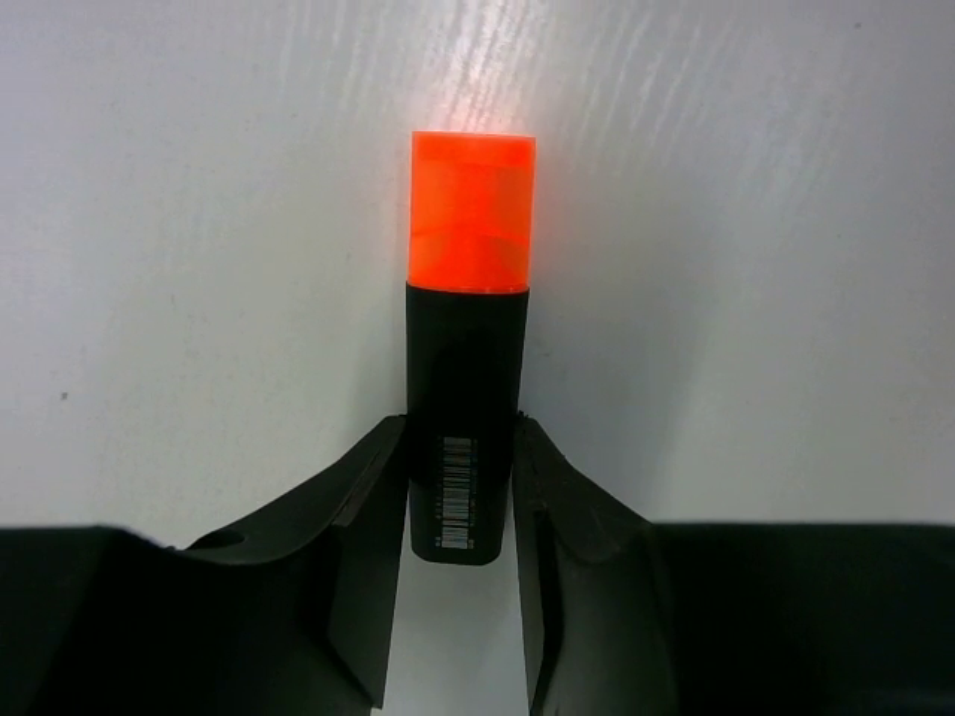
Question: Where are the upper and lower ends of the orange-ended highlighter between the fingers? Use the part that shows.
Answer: 472,134 and 457,563

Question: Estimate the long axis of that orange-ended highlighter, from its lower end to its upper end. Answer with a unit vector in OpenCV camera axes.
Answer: [0.04, -0.93, -0.36]

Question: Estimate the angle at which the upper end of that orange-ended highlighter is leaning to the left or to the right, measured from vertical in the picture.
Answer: 2° to the right

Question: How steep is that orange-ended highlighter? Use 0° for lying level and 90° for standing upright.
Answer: 4°

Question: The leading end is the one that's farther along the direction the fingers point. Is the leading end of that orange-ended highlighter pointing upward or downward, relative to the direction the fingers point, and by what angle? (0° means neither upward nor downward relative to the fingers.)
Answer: 62° upward

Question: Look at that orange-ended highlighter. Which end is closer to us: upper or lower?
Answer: The upper end

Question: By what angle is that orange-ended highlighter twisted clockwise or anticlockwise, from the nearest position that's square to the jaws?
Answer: 3° clockwise

